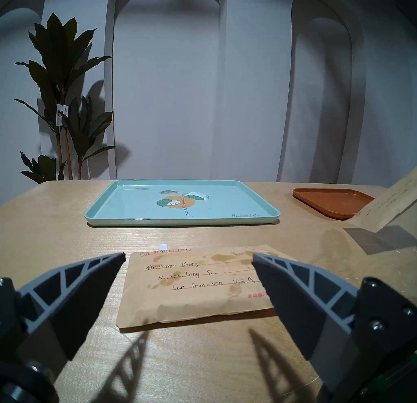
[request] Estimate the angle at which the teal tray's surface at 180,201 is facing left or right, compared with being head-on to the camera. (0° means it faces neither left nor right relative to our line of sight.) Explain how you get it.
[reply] Normal (right, down, forward): x=0.06, y=-0.93, z=-0.37
Result: 1° right
